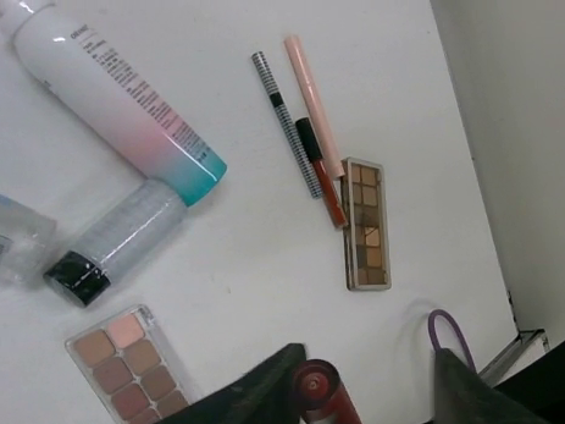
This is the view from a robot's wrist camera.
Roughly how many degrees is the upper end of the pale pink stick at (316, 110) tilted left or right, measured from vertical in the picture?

Left by 19 degrees.

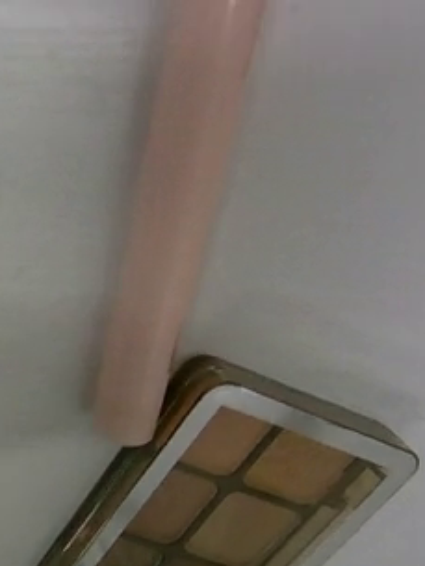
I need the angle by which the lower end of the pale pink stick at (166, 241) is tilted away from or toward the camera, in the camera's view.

Away from the camera by 16 degrees.

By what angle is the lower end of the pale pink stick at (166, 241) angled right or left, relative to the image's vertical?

Left by 14 degrees.

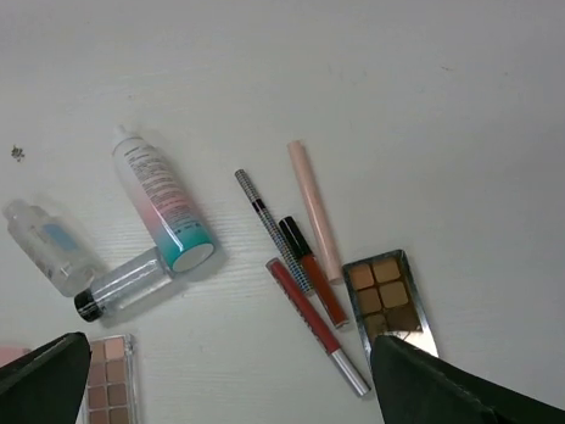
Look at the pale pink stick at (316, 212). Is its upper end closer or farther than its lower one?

Farther.

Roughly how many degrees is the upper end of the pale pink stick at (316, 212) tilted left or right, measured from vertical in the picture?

Left by 18 degrees.

